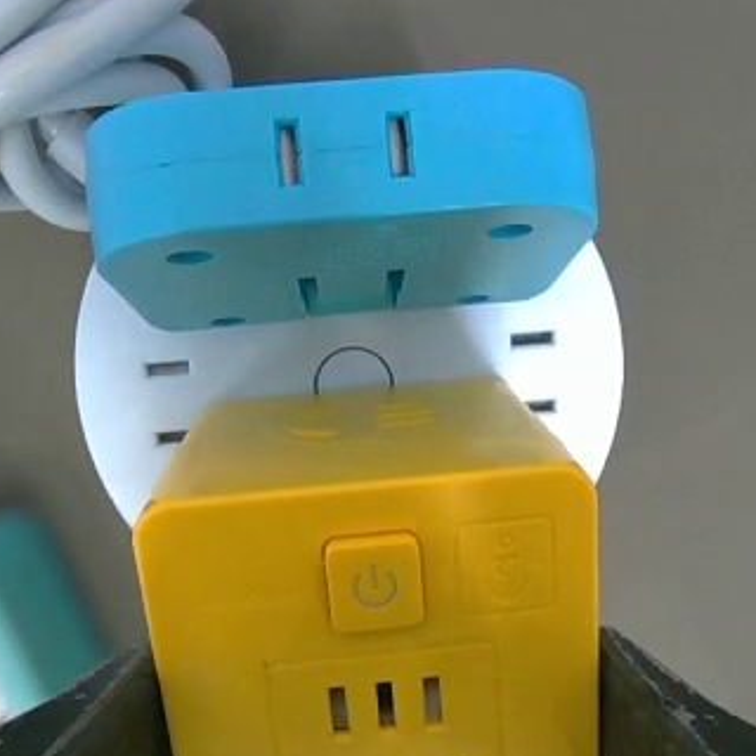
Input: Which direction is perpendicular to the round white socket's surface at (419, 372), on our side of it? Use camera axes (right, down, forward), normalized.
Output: (-0.01, 0.10, -0.99)
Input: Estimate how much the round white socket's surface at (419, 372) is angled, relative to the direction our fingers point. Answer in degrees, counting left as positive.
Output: -1
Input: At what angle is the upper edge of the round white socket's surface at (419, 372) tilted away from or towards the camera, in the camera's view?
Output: 6 deg towards.
